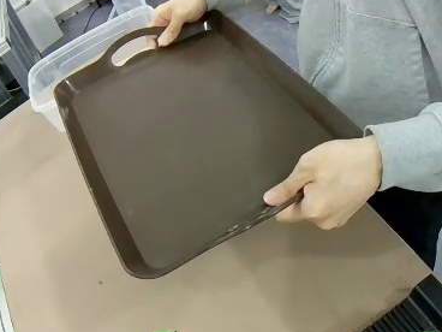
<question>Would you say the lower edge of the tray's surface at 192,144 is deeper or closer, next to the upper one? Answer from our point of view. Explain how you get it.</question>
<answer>Normal (right, down, forward): [-0.15, -0.63, -0.76]
Result: Closer</answer>
